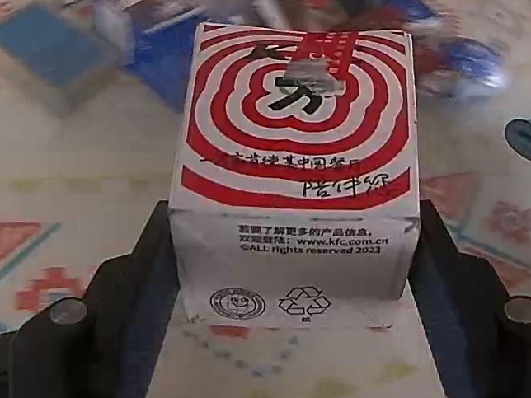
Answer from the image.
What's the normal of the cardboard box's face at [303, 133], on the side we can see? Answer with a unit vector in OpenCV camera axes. x=-0.04, y=-0.42, z=-0.91
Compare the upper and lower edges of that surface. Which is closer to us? Lower
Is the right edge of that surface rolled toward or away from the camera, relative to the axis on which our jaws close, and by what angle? 0 degrees
